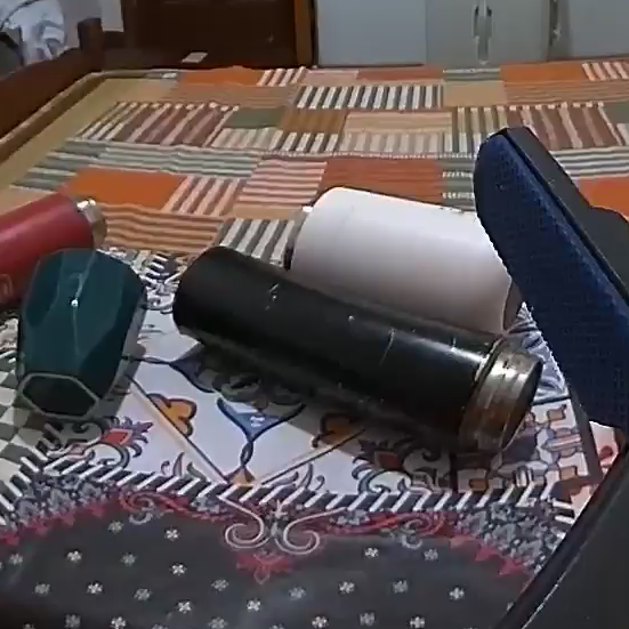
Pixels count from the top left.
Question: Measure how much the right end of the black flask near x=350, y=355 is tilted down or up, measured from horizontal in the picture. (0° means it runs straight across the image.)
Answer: 21 degrees down.

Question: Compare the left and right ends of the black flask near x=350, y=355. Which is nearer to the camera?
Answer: Right.

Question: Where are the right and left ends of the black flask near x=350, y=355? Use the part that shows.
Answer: x=526, y=416 and x=177, y=279

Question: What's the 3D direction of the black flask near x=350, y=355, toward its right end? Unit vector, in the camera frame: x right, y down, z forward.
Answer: [0.81, 0.35, -0.46]

